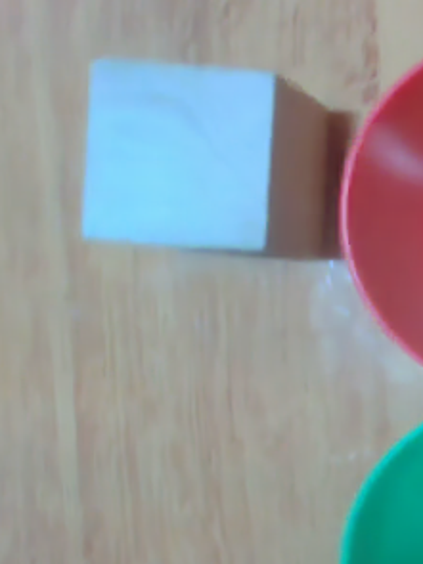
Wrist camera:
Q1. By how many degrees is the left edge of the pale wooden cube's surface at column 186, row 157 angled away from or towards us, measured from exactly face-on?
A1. 24° away from us

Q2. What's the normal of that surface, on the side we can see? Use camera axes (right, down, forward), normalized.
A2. (-0.38, 0.01, -0.92)

